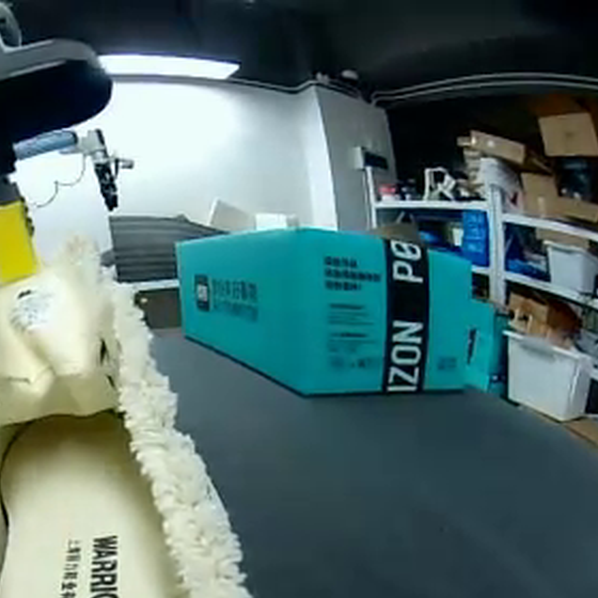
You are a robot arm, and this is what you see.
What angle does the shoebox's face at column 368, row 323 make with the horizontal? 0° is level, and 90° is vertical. 89 deg
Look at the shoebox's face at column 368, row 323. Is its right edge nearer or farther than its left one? farther
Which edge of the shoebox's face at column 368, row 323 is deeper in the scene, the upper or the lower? the lower edge
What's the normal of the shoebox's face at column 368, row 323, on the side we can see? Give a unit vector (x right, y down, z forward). (0.51, 0.07, -0.86)
